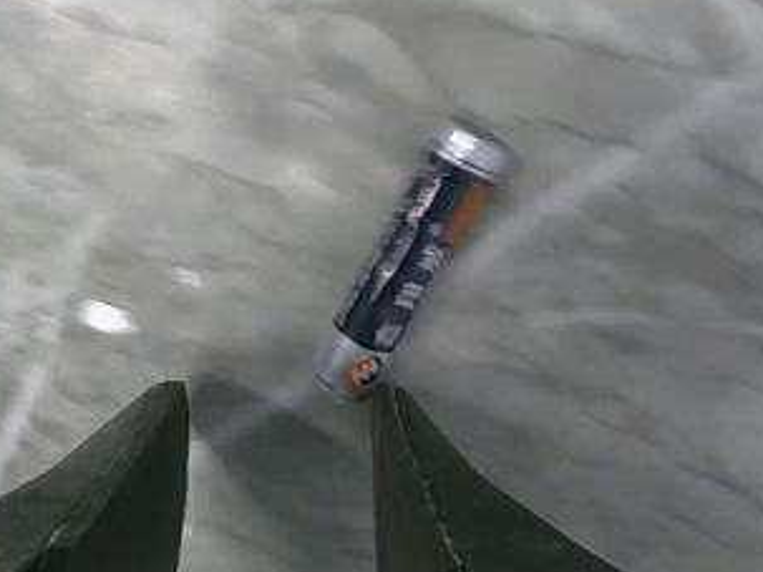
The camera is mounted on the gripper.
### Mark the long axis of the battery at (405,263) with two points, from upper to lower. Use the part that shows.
(485,132) and (327,391)

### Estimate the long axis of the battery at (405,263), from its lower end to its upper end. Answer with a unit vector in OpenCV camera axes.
x=0.49, y=-0.81, z=-0.32

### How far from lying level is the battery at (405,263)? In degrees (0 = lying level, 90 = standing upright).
1 deg

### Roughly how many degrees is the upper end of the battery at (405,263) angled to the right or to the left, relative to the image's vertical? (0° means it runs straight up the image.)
right by 31 deg

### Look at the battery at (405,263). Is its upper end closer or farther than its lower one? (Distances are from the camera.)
closer

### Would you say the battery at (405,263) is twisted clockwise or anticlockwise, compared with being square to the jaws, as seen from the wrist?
clockwise

